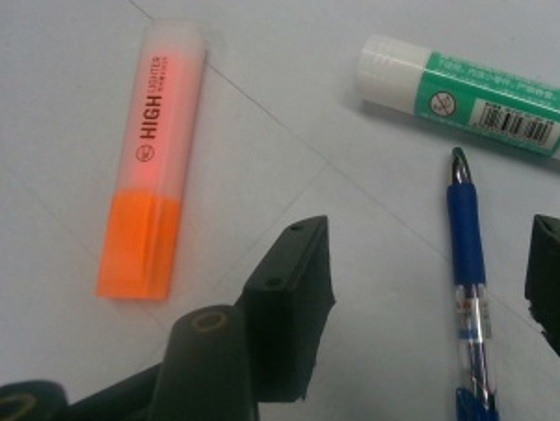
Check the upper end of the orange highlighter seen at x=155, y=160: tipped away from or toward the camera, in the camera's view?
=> away
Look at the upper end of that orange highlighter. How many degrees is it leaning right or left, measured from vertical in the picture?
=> 10 degrees right
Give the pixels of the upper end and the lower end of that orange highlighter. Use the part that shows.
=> x=179, y=19 and x=132, y=298
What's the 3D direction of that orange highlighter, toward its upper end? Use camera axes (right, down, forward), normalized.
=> x=0.10, y=-0.97, z=0.22
